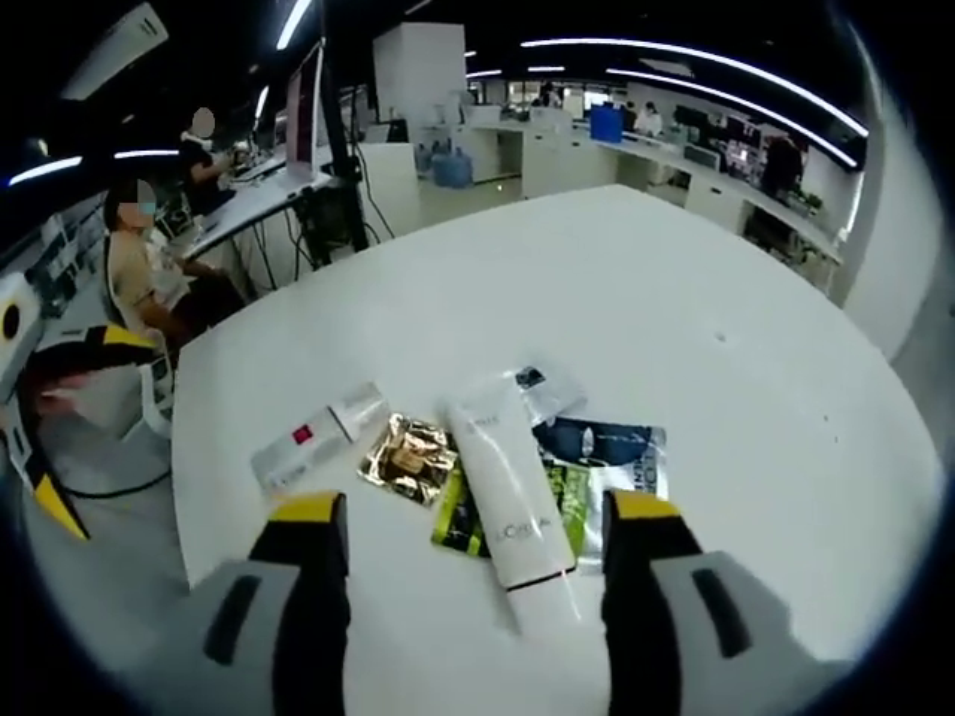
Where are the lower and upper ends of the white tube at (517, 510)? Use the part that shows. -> (549, 633) and (485, 384)
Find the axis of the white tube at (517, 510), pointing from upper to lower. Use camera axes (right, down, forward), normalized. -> [0.18, 0.70, -0.69]
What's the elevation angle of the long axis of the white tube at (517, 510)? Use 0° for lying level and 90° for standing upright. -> 0°
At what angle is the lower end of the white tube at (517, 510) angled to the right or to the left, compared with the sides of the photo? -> To the right by 14°
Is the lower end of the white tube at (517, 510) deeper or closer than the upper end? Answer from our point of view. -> Closer
